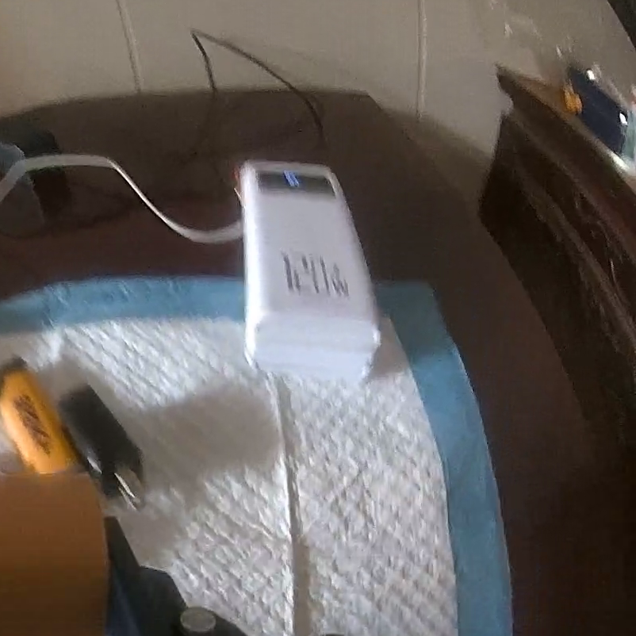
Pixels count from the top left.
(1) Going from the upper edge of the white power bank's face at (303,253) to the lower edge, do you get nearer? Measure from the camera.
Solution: Yes
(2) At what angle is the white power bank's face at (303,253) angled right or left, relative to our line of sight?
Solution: Right by 10 degrees
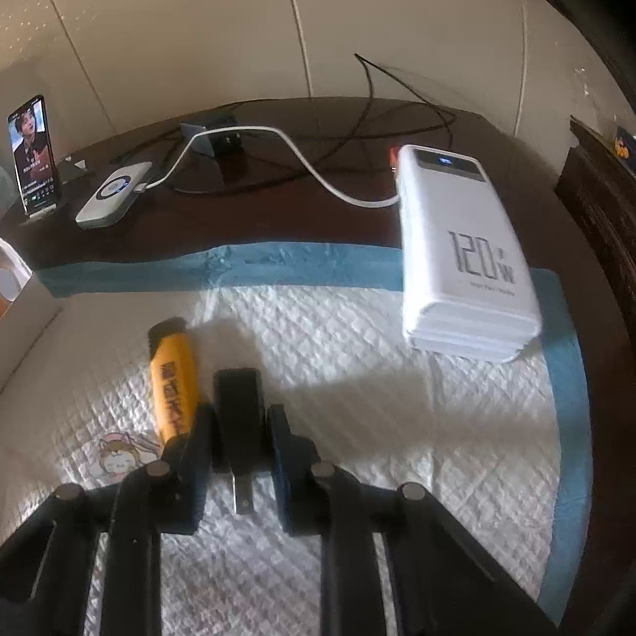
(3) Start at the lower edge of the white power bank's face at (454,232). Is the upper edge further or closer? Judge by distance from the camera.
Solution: Further
